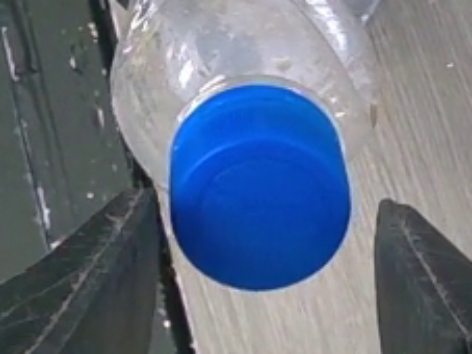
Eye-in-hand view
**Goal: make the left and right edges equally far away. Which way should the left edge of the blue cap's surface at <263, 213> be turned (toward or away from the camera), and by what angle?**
turn it 5 degrees away from the camera

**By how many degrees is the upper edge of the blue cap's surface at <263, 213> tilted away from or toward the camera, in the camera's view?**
28 degrees toward

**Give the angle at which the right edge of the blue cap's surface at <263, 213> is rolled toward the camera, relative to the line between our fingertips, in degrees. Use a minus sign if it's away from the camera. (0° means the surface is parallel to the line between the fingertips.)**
-5

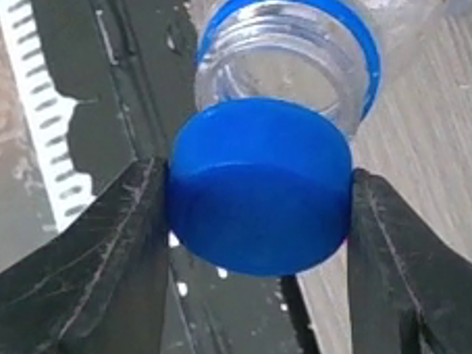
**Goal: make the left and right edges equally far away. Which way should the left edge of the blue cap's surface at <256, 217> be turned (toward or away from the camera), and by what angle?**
turn it 5 degrees toward the camera

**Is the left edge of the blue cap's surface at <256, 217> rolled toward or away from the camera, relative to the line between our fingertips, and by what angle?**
3 degrees away

